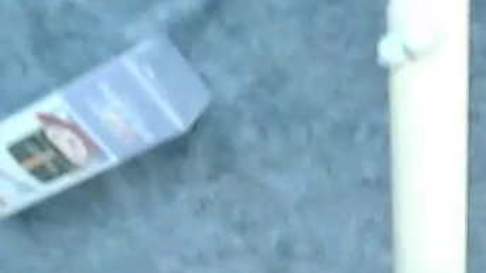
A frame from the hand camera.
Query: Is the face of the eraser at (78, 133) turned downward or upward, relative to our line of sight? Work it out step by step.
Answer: Normal (right, down, forward): (-0.31, 0.47, -0.83)
Result: down
